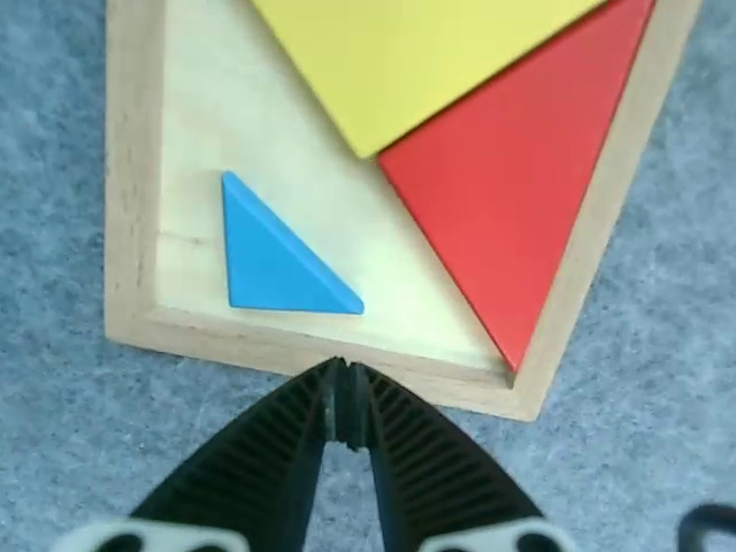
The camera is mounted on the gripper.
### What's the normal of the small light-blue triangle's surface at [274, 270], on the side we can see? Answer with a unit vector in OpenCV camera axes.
[-0.06, 0.38, -0.92]

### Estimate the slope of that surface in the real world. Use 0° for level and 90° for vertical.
0°

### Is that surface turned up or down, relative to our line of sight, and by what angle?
Down by 22°

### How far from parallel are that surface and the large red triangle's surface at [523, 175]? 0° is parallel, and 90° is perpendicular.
1°

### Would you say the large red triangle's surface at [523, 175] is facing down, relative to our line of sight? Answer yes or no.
Yes

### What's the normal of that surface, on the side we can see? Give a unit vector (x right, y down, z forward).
[-0.03, 0.38, -0.92]

